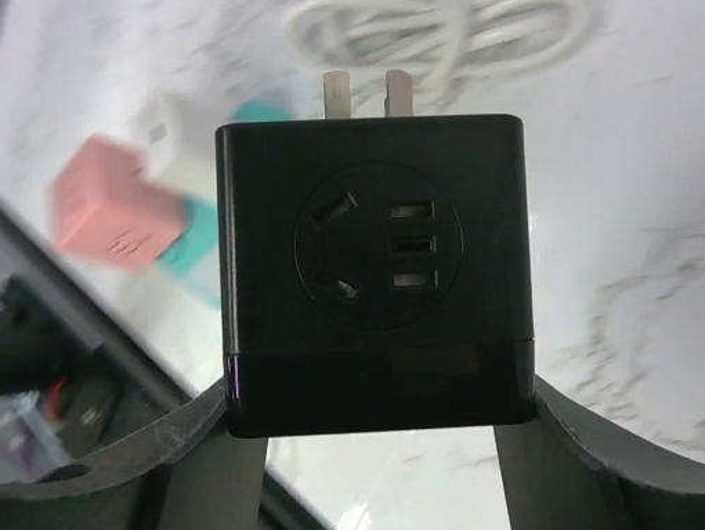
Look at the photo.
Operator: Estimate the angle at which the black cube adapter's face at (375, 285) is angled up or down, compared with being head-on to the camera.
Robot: 0 degrees
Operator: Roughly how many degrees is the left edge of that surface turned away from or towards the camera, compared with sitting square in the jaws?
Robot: towards the camera by 2 degrees
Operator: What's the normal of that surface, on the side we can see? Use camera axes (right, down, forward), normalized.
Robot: (-0.03, -0.03, -1.00)
